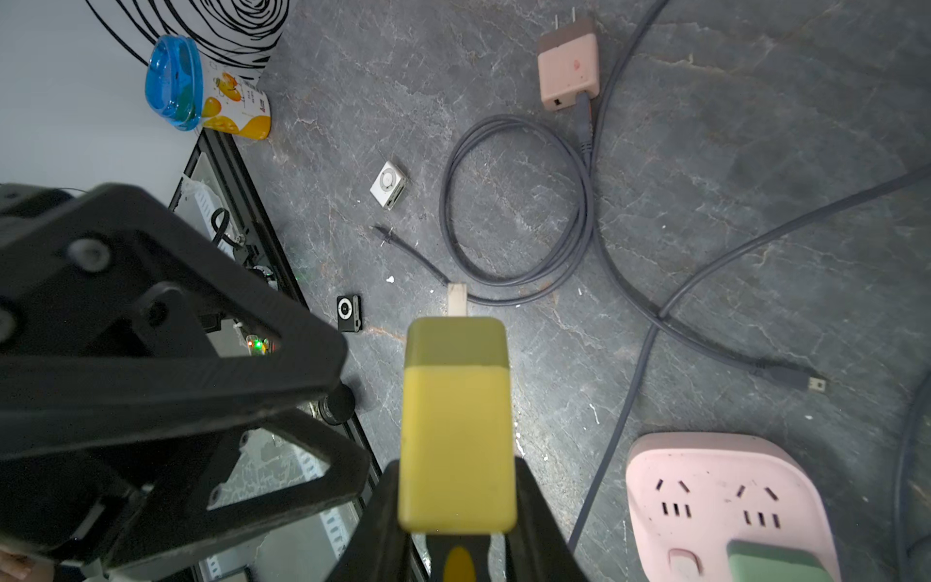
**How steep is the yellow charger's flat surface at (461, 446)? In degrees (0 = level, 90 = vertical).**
38°

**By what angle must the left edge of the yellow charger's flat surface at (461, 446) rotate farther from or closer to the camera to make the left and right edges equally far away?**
turn it farther from the camera by 2°

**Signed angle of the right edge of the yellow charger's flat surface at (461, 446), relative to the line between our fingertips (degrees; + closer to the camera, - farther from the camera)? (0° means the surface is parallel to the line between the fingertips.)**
-1

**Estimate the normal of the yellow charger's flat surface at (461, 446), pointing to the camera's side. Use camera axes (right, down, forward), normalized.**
x=0.04, y=-0.37, z=-0.93

